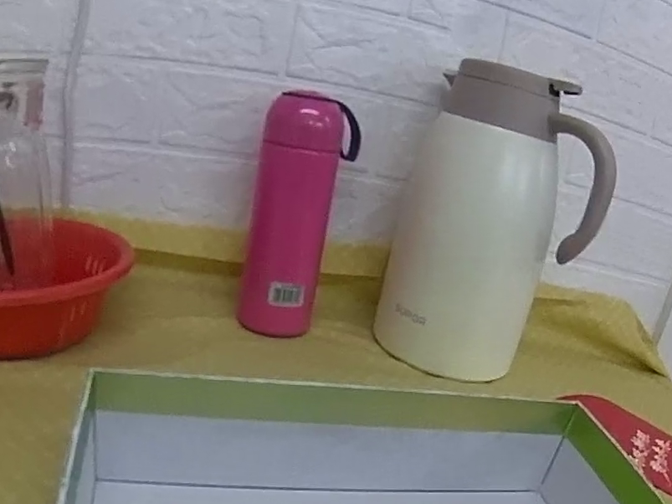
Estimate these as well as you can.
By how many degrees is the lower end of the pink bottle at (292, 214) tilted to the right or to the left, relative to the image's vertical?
12 degrees left.

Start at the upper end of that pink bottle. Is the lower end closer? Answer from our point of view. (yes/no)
No.

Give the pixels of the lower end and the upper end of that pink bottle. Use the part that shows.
(265, 335) and (319, 94)

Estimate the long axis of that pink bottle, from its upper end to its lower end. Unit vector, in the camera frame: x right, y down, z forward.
(-0.23, 0.95, 0.20)

